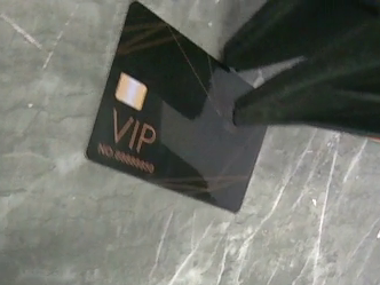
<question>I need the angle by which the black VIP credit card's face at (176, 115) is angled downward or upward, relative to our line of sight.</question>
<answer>down by 7°</answer>
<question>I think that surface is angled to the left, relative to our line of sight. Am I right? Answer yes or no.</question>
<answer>no</answer>
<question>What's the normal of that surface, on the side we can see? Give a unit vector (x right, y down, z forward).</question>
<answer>x=0.65, y=0.13, z=-0.74</answer>
